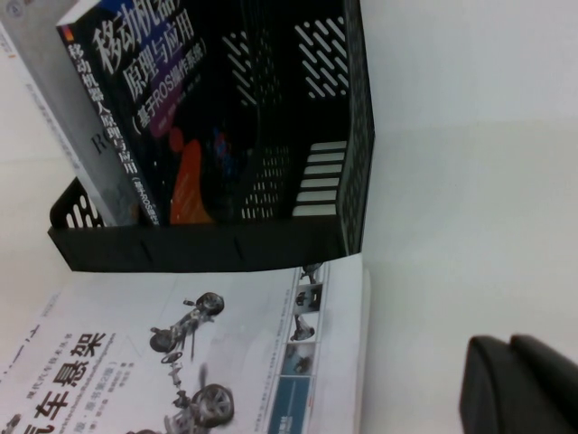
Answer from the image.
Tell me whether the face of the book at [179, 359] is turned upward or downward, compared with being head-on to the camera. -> up
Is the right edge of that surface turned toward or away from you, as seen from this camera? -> toward
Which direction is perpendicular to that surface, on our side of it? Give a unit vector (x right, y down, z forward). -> (-0.20, -0.76, -0.62)
